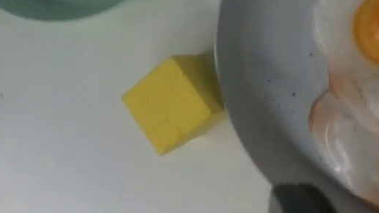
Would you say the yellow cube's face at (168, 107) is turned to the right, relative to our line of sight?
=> no
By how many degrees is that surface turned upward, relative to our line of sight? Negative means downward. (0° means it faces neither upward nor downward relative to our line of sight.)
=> -4
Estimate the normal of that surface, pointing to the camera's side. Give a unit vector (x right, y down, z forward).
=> [-0.37, 0.07, -0.93]
